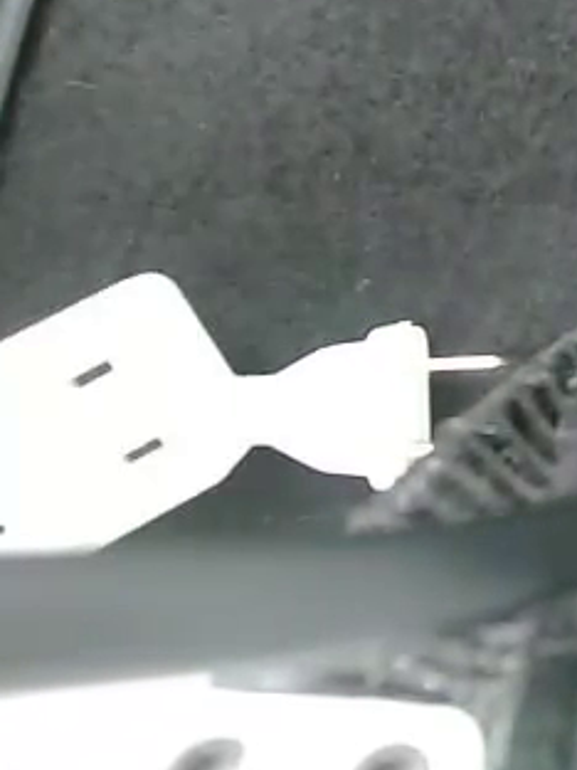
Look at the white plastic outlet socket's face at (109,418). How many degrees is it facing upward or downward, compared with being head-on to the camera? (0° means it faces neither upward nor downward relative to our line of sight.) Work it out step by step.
Normal (right, down, forward): (0.00, -0.01, -1.00)
Result: 1 deg downward.
